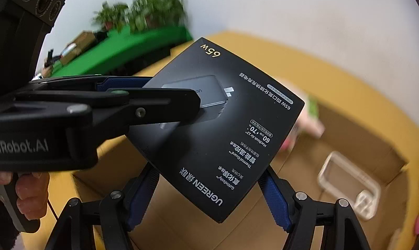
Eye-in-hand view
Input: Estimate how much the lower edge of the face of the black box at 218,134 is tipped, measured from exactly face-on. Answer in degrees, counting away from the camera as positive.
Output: -15
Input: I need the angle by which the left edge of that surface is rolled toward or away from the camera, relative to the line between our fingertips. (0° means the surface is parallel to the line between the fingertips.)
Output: 3° away
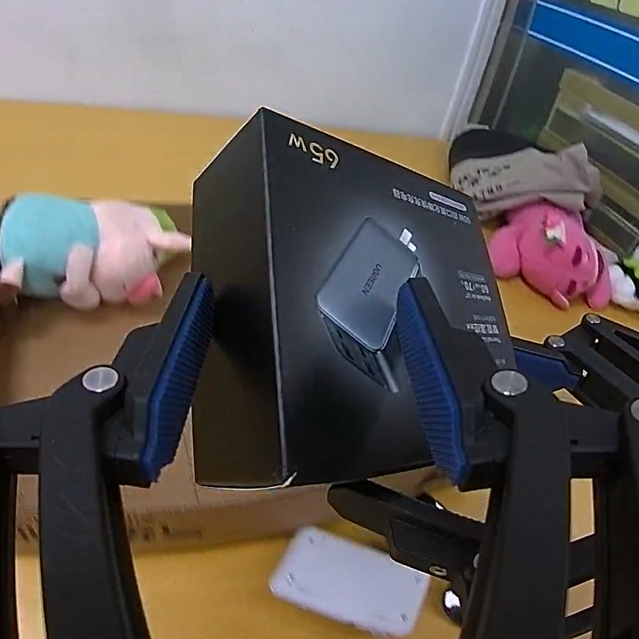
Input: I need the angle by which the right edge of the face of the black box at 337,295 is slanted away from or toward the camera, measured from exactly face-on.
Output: 41° away
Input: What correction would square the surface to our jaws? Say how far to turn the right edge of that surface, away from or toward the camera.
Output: turn it 35° toward the camera
